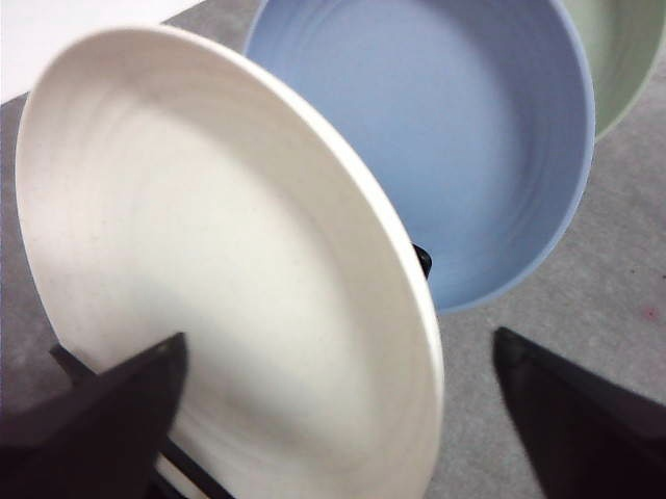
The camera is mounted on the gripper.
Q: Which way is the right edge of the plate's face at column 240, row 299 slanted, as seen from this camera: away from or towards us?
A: towards
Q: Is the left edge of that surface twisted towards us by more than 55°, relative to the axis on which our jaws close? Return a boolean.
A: false
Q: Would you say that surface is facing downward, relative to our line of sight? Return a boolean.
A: true
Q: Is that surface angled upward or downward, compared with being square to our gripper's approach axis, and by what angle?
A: up by 3°
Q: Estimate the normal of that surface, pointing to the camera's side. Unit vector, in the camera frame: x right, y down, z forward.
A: [-0.57, 0.25, -0.78]
